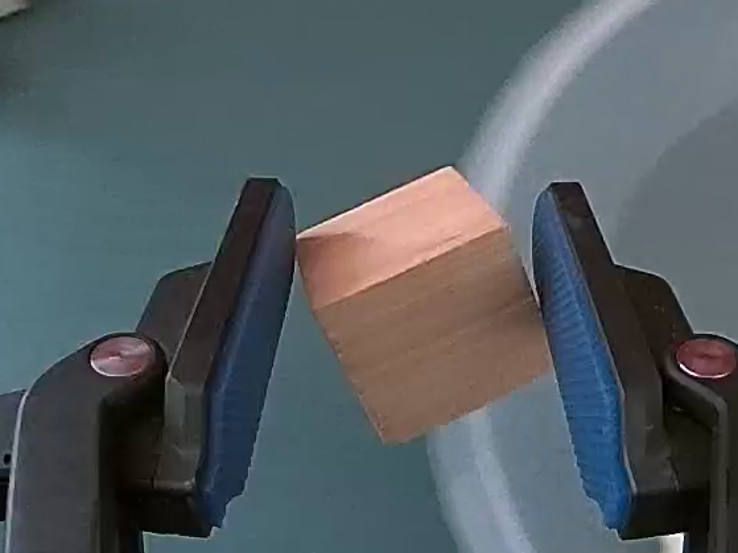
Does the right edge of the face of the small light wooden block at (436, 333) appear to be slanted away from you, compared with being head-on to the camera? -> Yes.
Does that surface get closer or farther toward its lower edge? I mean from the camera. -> Farther.
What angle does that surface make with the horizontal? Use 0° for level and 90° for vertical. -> 57 degrees.
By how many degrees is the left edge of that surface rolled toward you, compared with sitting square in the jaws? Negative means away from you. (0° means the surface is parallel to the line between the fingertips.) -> 16
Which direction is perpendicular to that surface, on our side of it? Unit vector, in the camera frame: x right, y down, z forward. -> x=0.23, y=0.39, z=-0.89
